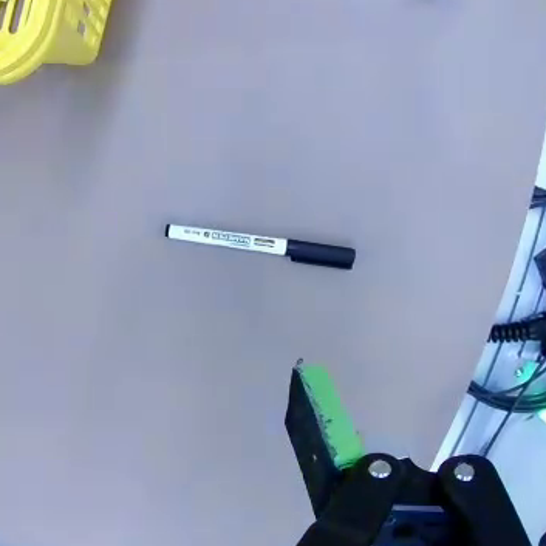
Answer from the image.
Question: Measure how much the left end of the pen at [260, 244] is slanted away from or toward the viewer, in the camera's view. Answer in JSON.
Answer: {"direction": "none", "degrees": 0}

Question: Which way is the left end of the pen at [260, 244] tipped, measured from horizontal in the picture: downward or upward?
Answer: Up.

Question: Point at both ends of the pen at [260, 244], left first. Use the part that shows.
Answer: [165, 229] and [354, 259]

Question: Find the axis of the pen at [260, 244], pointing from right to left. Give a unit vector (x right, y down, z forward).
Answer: [-0.99, -0.16, -0.04]

